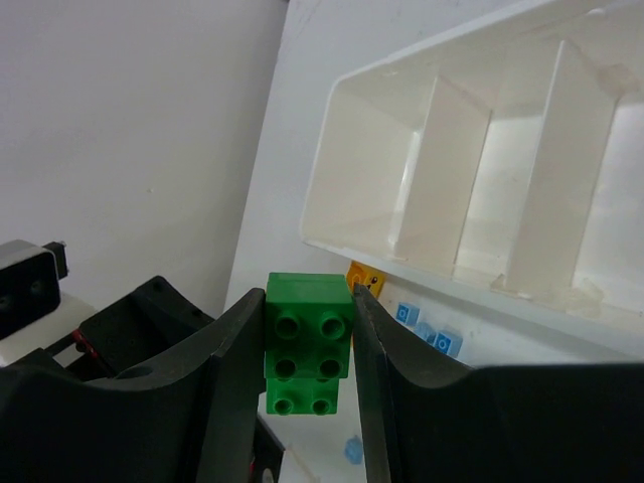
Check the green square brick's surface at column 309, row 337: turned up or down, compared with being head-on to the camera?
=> down
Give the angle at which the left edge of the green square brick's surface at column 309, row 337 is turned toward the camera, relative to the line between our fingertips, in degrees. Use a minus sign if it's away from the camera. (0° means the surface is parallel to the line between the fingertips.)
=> 3
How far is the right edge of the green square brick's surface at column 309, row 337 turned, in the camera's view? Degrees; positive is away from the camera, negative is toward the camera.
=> 1
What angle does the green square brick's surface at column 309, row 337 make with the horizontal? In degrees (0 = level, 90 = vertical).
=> 67°
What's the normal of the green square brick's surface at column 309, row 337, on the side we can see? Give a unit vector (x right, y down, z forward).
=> x=0.04, y=0.25, z=-0.97
